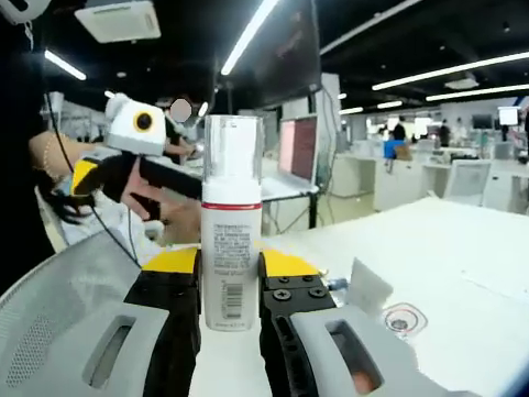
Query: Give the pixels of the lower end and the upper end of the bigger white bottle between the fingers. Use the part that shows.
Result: [227, 330] and [236, 115]
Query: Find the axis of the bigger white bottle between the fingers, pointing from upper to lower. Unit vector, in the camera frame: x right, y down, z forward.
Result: (-0.04, 0.99, 0.14)
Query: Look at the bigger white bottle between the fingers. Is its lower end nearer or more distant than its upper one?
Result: more distant
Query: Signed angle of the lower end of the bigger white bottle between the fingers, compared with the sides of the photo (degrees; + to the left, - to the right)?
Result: 2
